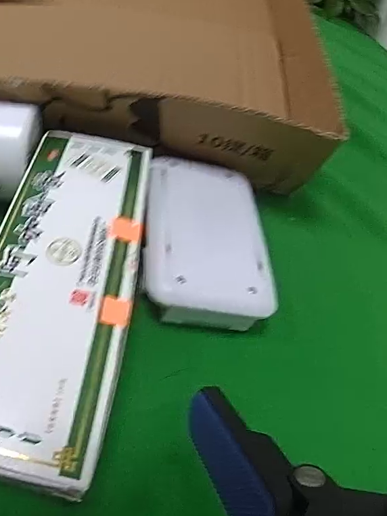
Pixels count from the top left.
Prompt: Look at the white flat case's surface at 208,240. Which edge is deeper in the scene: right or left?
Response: Right

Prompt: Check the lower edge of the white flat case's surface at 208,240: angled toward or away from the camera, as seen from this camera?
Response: Toward

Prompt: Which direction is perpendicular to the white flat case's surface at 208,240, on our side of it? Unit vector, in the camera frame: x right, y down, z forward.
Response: (0.34, -0.62, -0.71)

